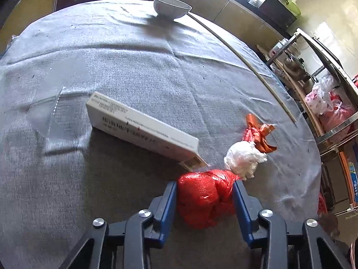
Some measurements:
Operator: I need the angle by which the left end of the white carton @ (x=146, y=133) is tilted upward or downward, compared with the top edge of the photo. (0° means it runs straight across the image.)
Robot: up by 26°
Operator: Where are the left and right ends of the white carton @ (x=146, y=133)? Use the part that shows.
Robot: (x=86, y=103) and (x=208, y=161)
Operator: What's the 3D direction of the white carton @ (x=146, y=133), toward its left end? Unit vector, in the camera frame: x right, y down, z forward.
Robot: [-0.88, -0.43, -0.19]
